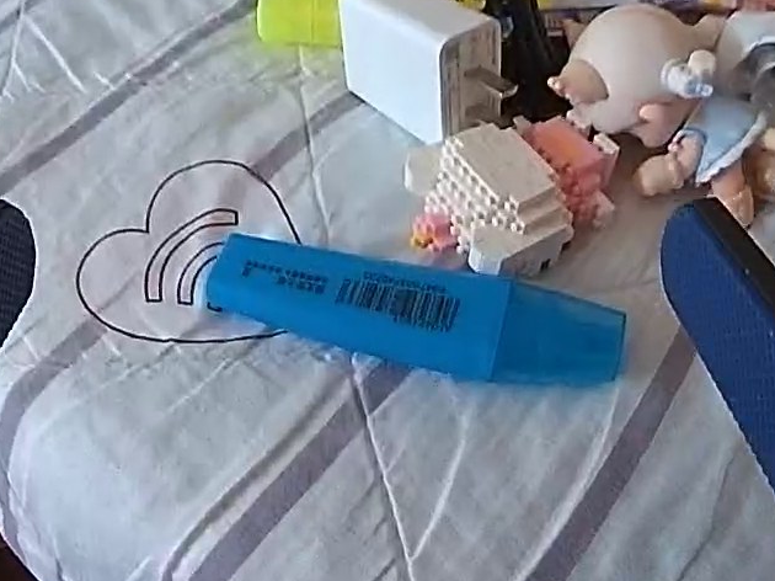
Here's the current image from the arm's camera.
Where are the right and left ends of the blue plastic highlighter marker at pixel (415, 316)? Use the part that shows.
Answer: (623, 352) and (210, 263)
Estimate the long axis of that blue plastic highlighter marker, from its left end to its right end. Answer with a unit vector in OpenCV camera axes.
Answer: (0.96, 0.22, -0.19)
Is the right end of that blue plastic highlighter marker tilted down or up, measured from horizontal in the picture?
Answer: down
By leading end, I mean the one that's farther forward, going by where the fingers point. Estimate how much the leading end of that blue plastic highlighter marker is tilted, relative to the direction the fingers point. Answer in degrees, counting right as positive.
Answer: -69
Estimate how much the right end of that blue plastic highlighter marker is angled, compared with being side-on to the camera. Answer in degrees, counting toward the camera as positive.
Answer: 9
